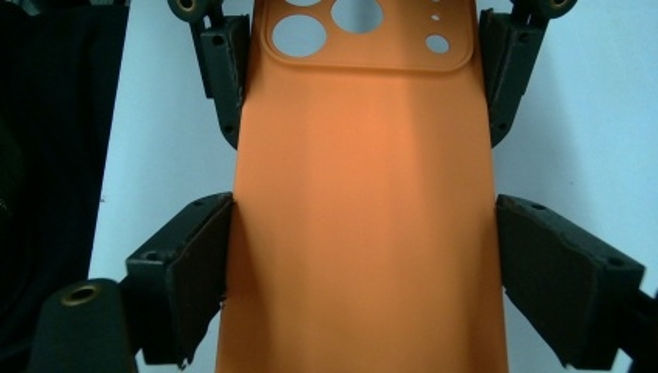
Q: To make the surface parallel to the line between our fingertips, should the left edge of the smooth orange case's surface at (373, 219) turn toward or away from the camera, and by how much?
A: 0 deg
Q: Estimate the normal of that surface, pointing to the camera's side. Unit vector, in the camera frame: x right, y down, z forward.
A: [0.01, -0.21, -0.98]
